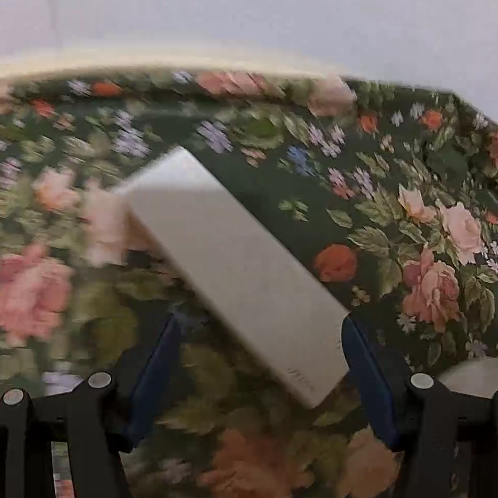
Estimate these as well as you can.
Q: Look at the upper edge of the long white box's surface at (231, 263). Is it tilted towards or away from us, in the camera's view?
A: away
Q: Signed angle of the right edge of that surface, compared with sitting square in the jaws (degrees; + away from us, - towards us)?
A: 10
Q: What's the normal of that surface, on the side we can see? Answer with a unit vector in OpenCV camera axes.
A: (0.15, -0.36, -0.92)
